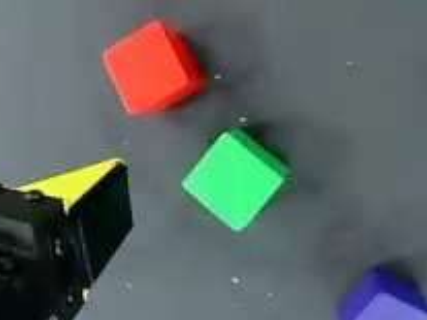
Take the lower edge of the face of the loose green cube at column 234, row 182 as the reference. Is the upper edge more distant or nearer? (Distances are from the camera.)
Nearer
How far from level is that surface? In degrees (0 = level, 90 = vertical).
1 degree
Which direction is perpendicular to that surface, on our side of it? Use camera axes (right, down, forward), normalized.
x=-0.24, y=0.13, z=-0.96
